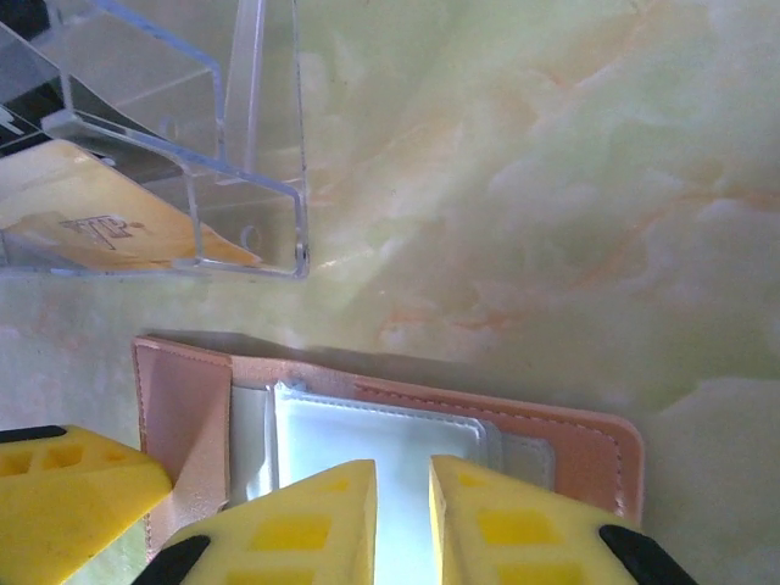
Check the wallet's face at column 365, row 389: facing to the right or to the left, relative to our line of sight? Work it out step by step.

Normal (right, down, forward): [-0.54, 0.08, -0.84]
Result: left

